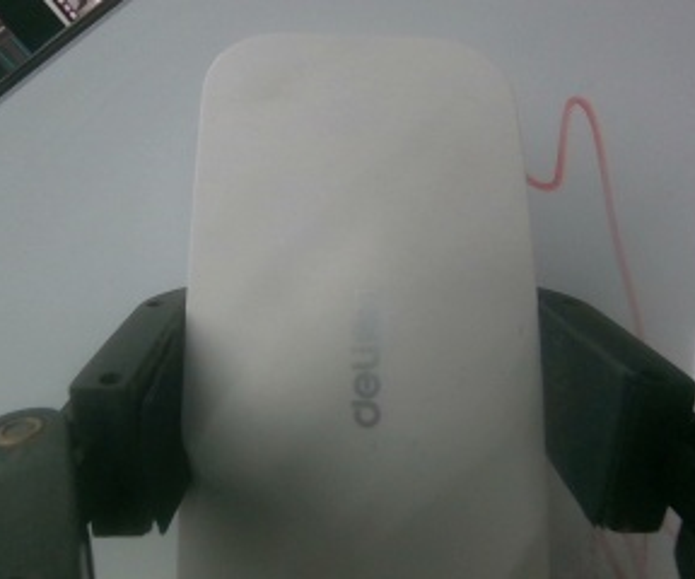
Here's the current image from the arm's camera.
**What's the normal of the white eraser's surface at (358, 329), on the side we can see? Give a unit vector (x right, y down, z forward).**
[0.10, -0.17, -0.98]

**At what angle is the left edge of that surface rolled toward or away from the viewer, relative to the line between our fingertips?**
1 degree toward the viewer

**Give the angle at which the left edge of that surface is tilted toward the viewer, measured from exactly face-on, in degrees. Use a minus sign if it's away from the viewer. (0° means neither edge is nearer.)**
7

